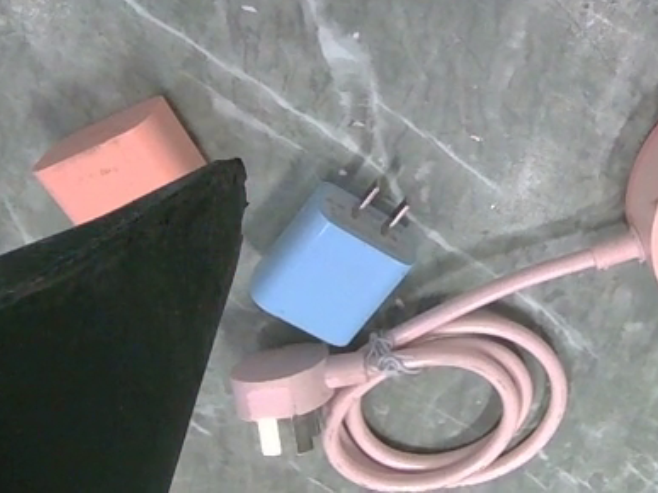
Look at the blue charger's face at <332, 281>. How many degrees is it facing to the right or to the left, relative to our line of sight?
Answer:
3° left.
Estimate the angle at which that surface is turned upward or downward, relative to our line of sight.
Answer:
36° down.
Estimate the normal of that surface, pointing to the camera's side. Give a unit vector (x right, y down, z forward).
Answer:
[-0.05, 0.55, -0.84]
